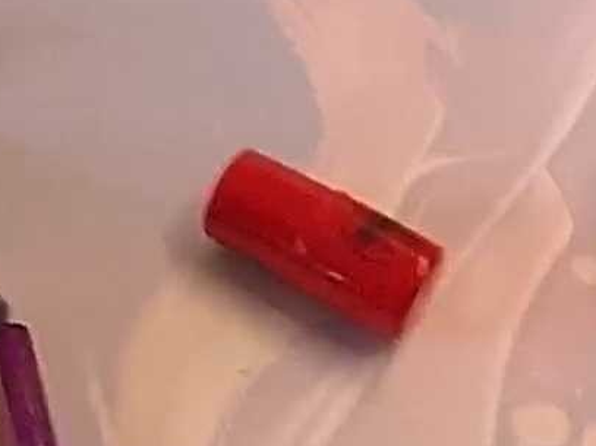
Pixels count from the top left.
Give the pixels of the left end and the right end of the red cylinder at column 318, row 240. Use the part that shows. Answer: column 216, row 175 and column 418, row 309
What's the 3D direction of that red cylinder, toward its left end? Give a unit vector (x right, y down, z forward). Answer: x=-0.80, y=-0.51, z=0.30
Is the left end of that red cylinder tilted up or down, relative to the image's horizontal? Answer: Up.
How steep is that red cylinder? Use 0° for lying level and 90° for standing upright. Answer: 3 degrees.
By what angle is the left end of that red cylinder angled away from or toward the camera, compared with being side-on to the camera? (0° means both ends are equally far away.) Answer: Away by 16 degrees.
